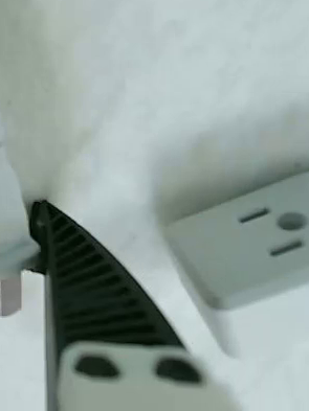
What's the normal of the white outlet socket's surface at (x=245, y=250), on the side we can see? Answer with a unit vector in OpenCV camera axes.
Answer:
[-0.29, -0.70, -0.65]
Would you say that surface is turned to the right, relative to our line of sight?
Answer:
No.
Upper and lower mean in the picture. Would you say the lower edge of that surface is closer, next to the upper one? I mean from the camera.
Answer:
Yes.
